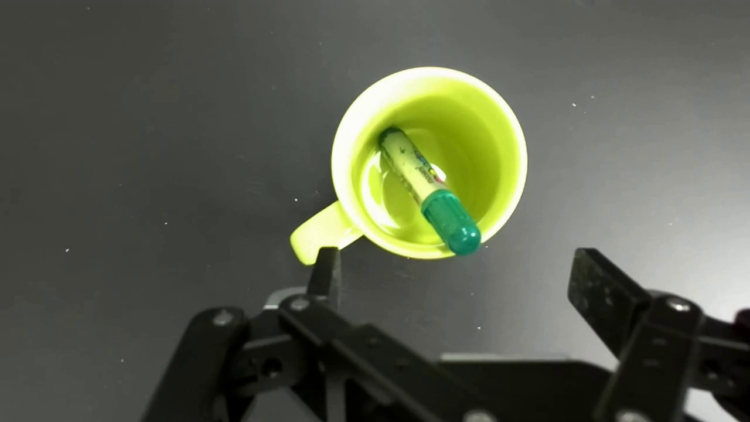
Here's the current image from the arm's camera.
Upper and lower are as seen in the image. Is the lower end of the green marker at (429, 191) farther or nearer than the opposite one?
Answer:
Nearer
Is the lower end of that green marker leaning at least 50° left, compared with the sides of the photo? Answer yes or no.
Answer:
No
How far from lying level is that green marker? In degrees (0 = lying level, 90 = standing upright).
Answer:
51°
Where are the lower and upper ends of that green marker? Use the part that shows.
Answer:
(474, 252) and (384, 130)
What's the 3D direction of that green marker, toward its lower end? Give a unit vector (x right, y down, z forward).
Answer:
(0.25, 0.51, -0.82)
